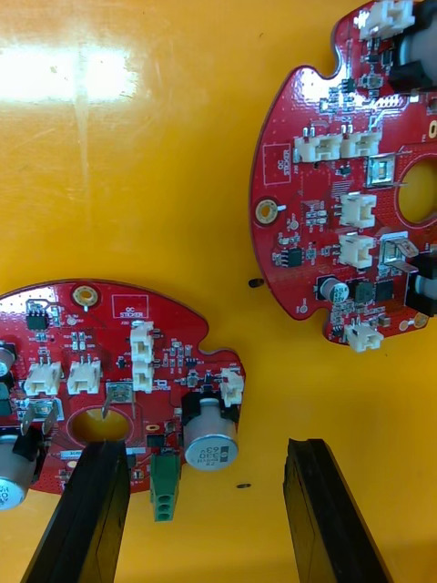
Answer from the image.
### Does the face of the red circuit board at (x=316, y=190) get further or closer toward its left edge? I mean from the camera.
Closer.

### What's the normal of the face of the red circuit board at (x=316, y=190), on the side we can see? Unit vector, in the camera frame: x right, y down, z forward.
x=0.29, y=0.33, z=-0.90

